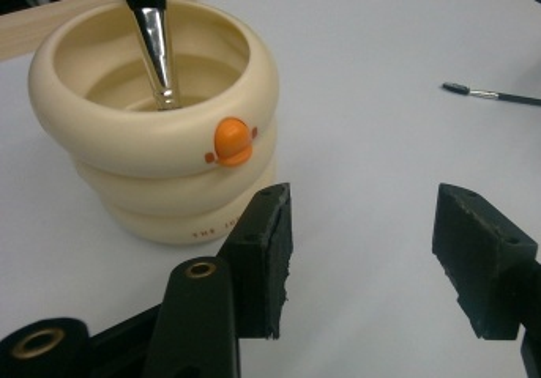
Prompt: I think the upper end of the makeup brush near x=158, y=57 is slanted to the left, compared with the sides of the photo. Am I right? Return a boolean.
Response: true

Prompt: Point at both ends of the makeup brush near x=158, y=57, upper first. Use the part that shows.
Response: x=147, y=0 and x=169, y=108

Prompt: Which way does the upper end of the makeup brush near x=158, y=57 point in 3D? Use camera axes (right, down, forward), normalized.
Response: x=-0.13, y=-0.96, z=-0.24

